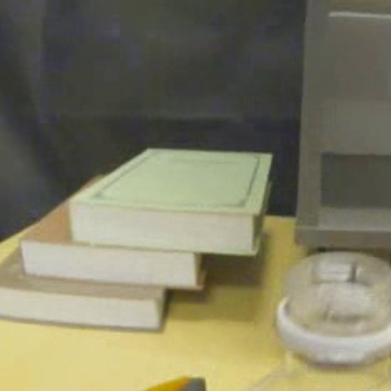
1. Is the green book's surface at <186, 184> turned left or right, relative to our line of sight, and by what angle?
left by 1 degree
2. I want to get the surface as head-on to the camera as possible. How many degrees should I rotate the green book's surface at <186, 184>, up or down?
turn it down by 73 degrees
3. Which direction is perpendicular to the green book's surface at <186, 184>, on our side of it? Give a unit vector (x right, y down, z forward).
x=0.00, y=-0.95, z=-0.31
